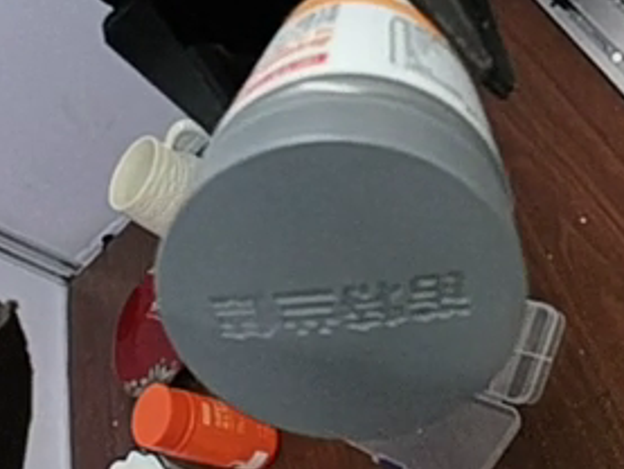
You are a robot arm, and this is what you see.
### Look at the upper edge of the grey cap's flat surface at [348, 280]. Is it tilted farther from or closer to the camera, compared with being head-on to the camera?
closer

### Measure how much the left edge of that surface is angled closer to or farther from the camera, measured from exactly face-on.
farther by 4 degrees

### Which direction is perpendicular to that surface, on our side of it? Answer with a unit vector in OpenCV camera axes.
(-0.11, 0.50, -0.86)

